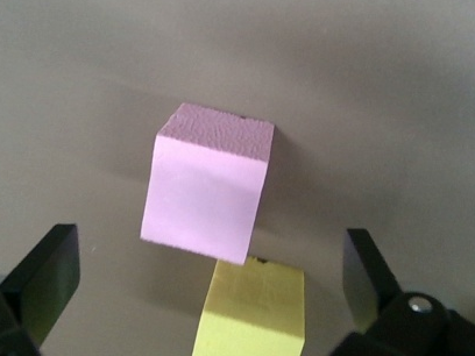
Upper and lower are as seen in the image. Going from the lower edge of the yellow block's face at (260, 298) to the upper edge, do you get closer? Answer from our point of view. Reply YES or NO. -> NO
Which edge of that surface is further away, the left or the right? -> right
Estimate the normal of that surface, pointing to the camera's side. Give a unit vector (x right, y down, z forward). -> (0.23, -0.87, -0.44)
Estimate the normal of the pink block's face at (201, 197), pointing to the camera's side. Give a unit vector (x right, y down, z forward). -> (-0.13, 0.41, -0.90)
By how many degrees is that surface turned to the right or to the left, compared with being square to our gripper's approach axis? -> left by 7°
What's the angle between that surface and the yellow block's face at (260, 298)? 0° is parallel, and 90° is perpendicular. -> 90°
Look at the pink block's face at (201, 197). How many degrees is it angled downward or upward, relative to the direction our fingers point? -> down by 7°
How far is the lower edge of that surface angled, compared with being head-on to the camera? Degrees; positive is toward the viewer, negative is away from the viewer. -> -27
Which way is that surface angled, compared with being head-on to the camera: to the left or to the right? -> left
